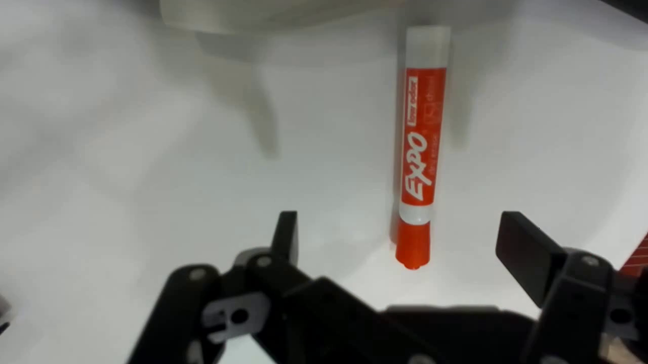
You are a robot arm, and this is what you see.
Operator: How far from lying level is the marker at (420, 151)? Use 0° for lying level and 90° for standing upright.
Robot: 0°.
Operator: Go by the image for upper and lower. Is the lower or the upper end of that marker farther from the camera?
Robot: The lower end.
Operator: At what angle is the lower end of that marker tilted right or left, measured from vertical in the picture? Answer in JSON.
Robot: {"direction": "left", "degrees": 5}
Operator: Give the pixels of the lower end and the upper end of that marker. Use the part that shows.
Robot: (409, 269) and (431, 25)
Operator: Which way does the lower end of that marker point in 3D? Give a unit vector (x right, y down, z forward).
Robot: (0.02, 0.92, 0.40)
